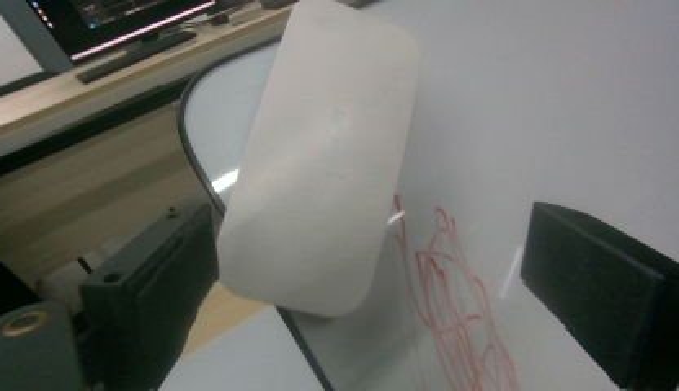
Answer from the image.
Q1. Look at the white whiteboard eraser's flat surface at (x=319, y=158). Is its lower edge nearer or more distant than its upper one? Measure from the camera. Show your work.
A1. Normal (right, down, forward): [0.13, -0.13, -0.98]
Result: nearer

